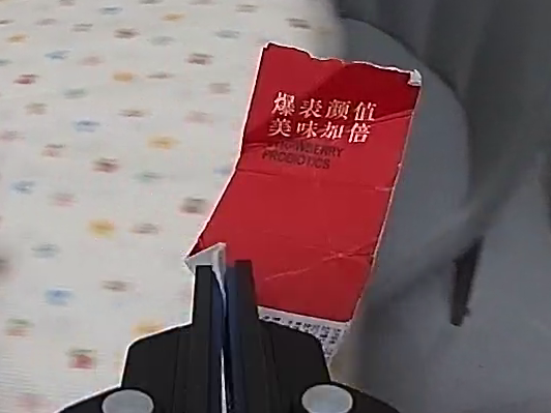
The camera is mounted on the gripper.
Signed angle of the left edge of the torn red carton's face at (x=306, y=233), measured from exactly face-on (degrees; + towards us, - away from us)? -5
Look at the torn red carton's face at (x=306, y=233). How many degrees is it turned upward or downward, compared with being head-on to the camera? 20 degrees up
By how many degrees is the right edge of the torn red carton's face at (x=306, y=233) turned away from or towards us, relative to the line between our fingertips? 12 degrees towards
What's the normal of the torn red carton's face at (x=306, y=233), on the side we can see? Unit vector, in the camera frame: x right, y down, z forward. x=-0.12, y=-0.38, z=-0.92
